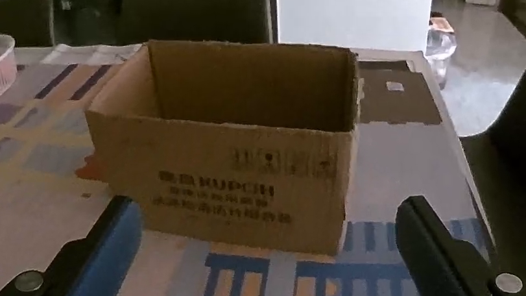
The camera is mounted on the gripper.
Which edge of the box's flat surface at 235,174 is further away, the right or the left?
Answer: the left edge
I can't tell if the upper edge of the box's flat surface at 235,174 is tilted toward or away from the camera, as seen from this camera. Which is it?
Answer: toward the camera
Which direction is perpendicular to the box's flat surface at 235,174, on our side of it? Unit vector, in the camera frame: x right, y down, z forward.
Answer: [-0.20, 0.64, -0.74]
